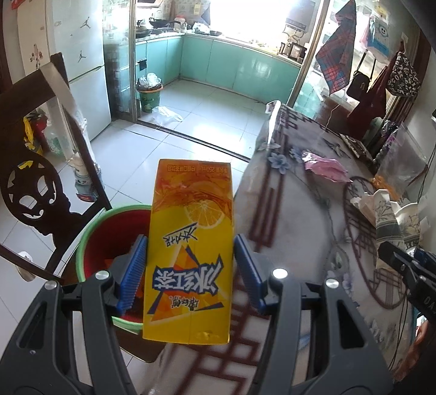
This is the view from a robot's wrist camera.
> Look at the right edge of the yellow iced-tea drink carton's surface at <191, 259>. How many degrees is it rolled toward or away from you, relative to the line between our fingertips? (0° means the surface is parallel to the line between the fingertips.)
0°
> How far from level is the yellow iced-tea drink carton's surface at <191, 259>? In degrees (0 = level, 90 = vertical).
14°
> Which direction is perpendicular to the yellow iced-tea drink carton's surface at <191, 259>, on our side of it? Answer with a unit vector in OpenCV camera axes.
(0.14, -0.38, -0.92)
